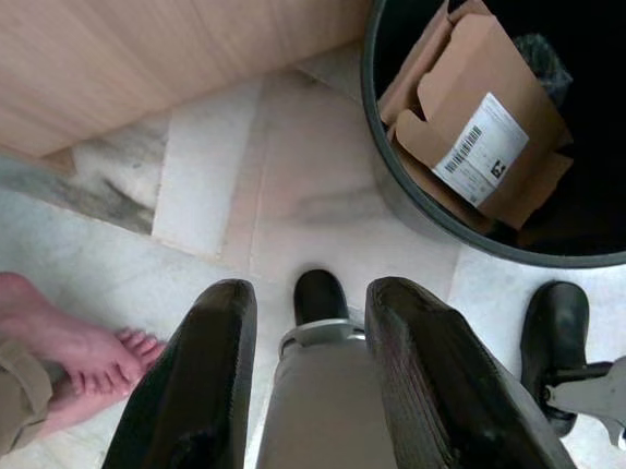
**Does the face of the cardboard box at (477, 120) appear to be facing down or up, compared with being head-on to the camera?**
down

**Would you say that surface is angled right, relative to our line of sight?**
yes

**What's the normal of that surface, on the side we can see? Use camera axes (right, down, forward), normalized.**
x=0.48, y=0.43, z=-0.76

